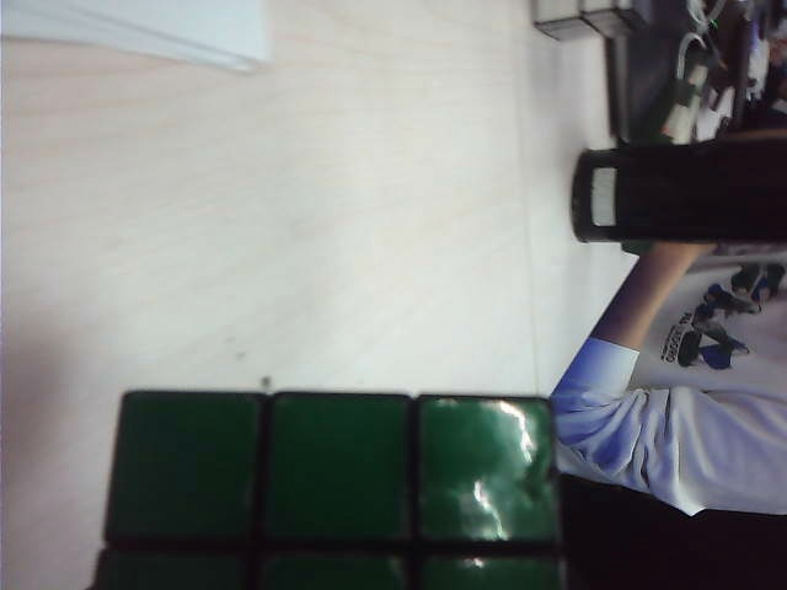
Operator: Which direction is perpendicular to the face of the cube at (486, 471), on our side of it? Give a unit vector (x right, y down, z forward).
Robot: [0.07, -0.24, -0.97]
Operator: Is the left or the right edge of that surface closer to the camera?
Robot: the left edge
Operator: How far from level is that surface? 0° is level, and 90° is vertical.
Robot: 55°
